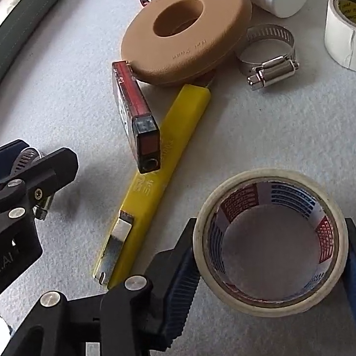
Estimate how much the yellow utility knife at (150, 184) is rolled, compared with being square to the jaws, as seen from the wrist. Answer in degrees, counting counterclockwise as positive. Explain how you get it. Ends: upper (202, 85); lower (106, 287)
Axis, lower to upper (right, down, forward): x=0.43, y=-0.89, z=0.19
Fingers: x=0.29, y=-0.35, z=0.89
Result: -25
